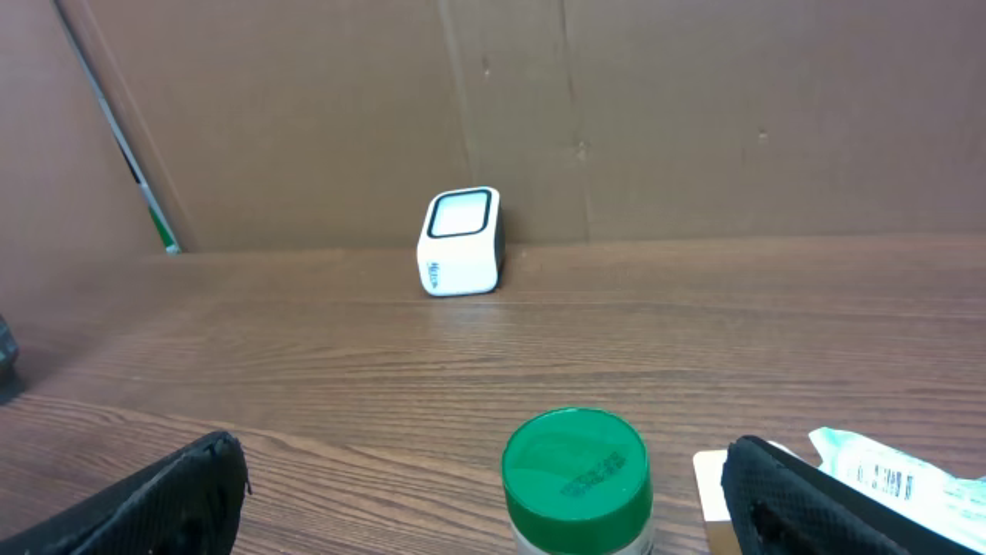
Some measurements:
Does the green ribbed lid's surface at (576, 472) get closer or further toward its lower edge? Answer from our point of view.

closer

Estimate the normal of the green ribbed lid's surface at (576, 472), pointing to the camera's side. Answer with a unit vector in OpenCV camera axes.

x=-0.18, y=-0.87, z=-0.45

